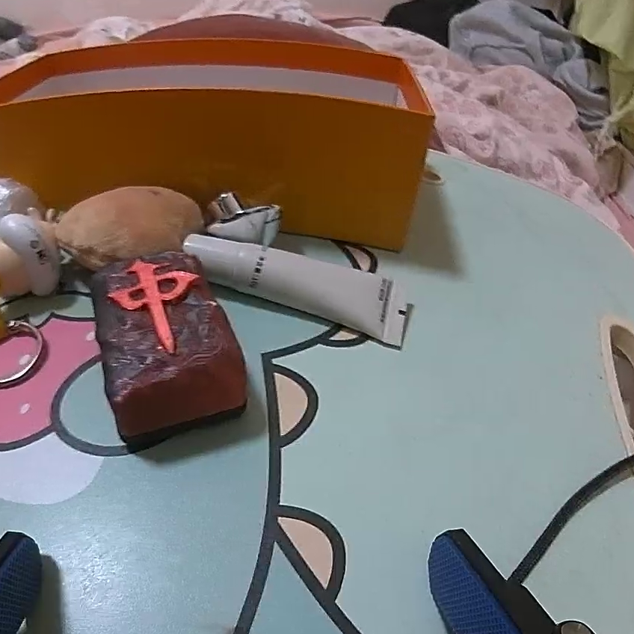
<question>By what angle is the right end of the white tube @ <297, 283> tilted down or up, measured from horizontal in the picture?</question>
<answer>17 degrees down</answer>
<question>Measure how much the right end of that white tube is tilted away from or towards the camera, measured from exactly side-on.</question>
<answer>0 degrees</answer>
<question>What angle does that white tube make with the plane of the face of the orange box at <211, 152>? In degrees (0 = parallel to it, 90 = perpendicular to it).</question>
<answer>4 degrees</answer>
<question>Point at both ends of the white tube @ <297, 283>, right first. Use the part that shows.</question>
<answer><410, 322> and <182, 251></answer>
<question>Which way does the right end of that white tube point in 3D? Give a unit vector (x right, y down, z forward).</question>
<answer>[0.95, 0.30, 0.06]</answer>
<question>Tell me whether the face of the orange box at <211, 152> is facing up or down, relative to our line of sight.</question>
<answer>Down</answer>
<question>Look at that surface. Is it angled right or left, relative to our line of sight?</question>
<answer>Left</answer>
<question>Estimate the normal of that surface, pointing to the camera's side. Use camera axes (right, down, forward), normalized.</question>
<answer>[-0.10, 0.69, -0.72]</answer>
